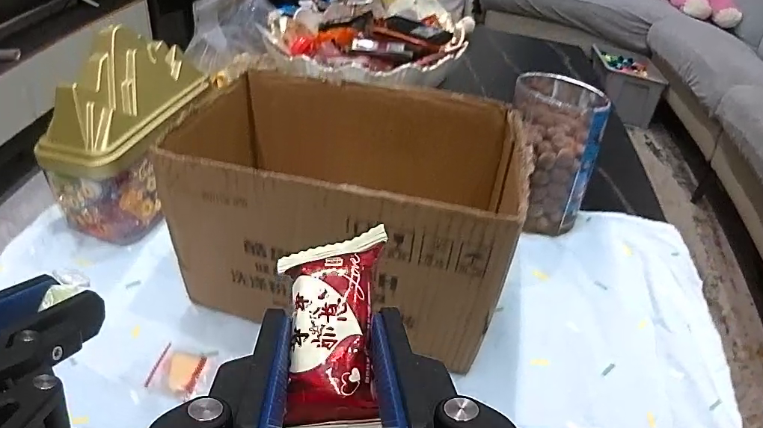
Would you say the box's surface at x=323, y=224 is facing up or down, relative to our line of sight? down
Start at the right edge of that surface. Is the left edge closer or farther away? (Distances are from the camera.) farther away
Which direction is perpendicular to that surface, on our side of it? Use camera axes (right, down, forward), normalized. (-0.24, 0.61, -0.76)
